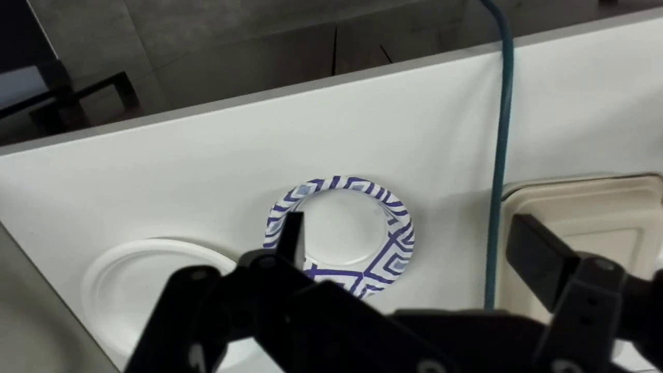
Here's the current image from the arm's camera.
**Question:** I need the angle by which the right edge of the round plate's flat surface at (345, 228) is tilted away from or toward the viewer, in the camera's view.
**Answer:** 2 degrees away

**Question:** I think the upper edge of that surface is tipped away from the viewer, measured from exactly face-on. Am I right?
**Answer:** nope

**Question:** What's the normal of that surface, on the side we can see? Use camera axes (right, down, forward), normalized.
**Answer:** (0.00, 0.48, -0.88)

